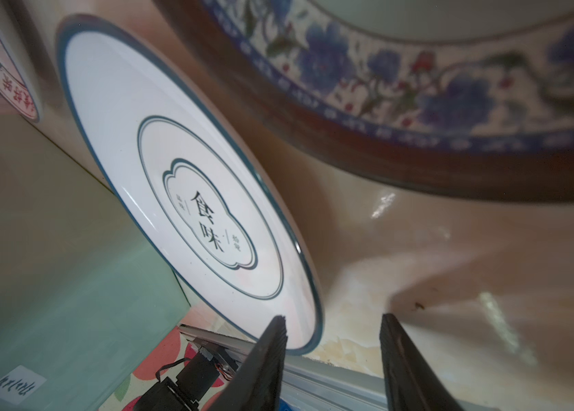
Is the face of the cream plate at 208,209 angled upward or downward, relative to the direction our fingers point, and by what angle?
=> 10° down
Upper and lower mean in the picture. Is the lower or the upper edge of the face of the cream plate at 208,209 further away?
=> Lower
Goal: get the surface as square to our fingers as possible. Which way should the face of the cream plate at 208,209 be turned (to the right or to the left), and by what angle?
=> Turn it 31° right
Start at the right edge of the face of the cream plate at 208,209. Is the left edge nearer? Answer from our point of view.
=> No
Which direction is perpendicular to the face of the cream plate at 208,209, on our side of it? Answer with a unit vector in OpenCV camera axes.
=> x=-0.62, y=0.54, z=-0.57
